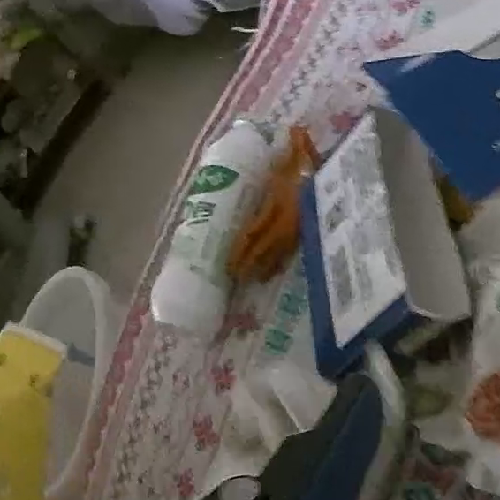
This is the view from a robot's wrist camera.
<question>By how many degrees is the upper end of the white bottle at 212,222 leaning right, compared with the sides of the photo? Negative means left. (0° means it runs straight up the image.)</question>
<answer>20</answer>
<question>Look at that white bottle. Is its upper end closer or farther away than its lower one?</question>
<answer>Farther away.</answer>
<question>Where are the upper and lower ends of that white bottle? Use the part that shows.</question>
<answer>257,115 and 176,333</answer>
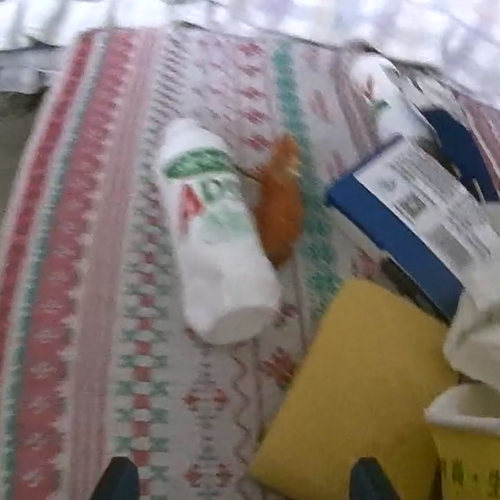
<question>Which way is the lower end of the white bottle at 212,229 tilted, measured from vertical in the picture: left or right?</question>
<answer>Right.</answer>
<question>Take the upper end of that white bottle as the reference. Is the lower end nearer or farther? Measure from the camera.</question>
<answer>Nearer.</answer>
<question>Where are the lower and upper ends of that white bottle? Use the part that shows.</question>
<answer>244,341 and 180,118</answer>
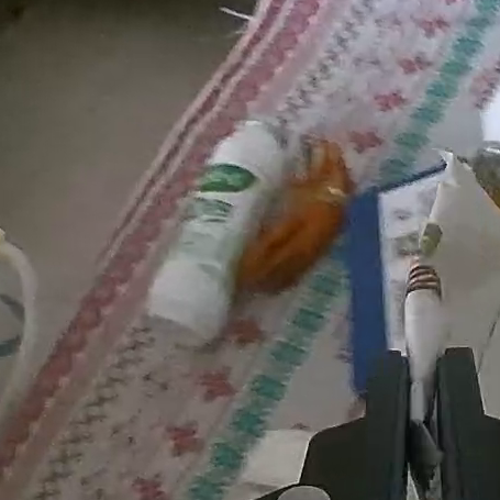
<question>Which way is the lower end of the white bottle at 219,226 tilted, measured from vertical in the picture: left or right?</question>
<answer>Left.</answer>
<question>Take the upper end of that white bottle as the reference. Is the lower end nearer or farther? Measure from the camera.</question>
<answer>Nearer.</answer>
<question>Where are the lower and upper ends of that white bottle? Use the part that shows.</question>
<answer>173,334 and 268,120</answer>
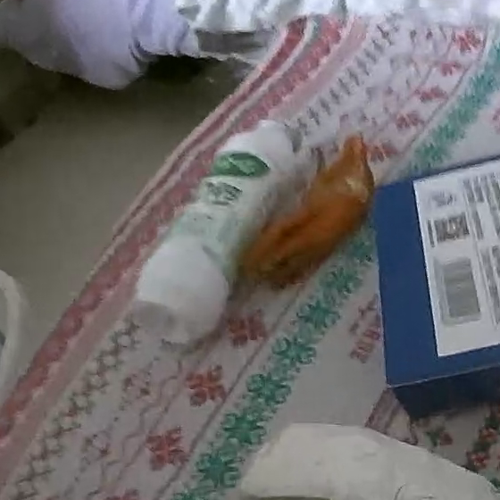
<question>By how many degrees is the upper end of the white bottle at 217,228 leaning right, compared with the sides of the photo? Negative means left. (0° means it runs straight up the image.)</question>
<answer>33</answer>
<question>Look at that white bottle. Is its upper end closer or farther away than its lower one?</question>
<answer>Farther away.</answer>
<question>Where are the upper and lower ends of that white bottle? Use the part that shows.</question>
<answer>288,127 and 153,333</answer>
